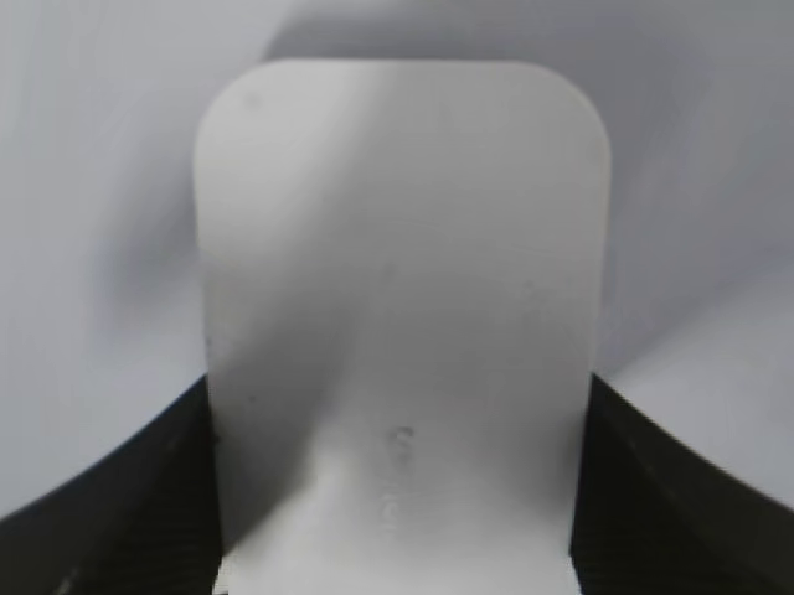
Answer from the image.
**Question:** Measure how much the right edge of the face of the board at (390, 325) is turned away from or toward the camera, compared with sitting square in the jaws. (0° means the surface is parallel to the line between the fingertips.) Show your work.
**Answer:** Normal (right, down, forward): [0.01, 0.28, -0.96]
Line between the fingertips: [1.00, -0.01, 0.02]
Result: toward by 1°

